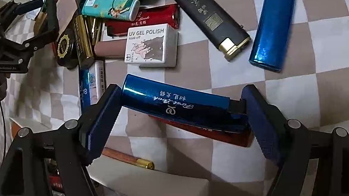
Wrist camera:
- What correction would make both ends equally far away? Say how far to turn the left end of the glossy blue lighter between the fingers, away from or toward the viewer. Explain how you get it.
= Ends: left (122,88); right (249,119)
Axis, right to left (right, down, forward): [-0.96, -0.25, 0.14]
Result: turn it 5 deg toward the viewer
